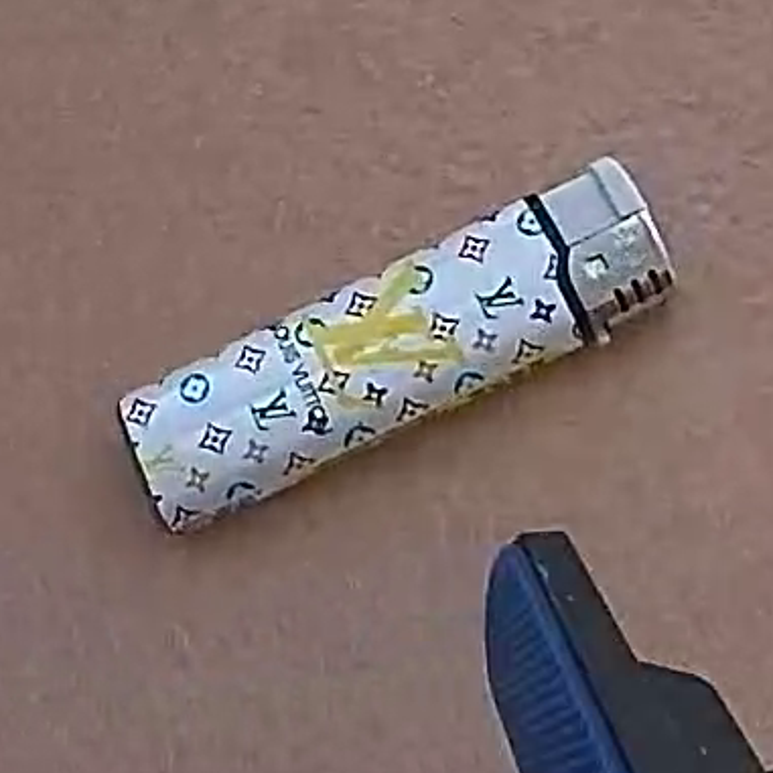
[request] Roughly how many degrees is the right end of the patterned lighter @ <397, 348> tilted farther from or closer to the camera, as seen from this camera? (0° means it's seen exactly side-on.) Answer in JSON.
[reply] {"direction": "none", "degrees": 0}
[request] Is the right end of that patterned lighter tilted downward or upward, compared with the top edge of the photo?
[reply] Up.
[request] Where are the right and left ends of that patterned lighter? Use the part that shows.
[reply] <656, 217> and <135, 472>
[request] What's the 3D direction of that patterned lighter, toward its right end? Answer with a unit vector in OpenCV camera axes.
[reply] [0.90, -0.43, -0.03]
